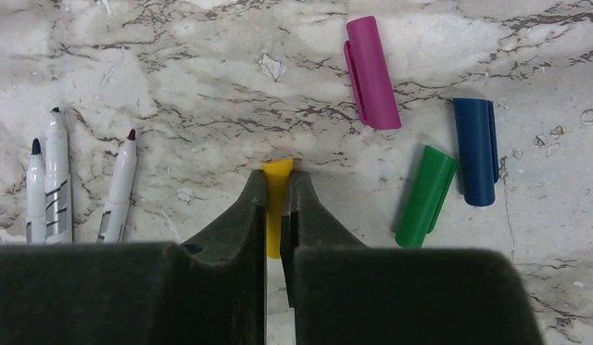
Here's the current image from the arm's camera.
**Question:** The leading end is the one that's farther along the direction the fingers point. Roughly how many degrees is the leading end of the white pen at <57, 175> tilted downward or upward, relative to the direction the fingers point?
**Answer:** 50° up

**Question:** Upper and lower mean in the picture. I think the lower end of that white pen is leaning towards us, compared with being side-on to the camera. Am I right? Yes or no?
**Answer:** no

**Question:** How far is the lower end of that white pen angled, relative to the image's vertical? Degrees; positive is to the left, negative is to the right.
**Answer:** -1

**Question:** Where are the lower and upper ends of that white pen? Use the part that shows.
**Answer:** <58, 244> and <56, 108>

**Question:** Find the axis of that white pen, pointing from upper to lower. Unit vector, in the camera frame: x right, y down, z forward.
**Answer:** (-0.10, 0.96, 0.28)

